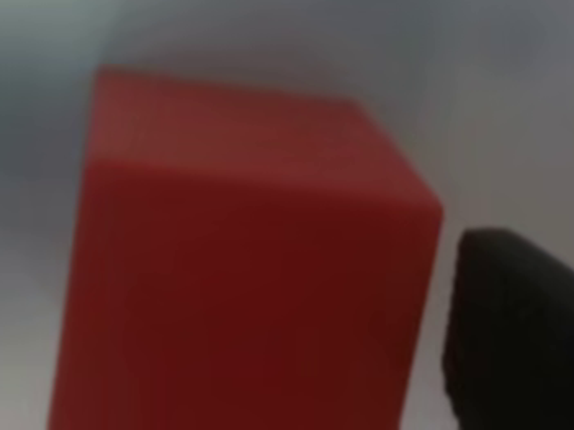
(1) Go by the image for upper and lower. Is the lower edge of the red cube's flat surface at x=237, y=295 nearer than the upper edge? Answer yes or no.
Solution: no
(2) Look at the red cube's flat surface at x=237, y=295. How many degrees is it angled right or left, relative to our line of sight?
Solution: 8 deg right
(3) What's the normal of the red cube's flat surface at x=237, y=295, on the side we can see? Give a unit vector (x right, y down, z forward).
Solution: [0.18, 0.34, -0.92]
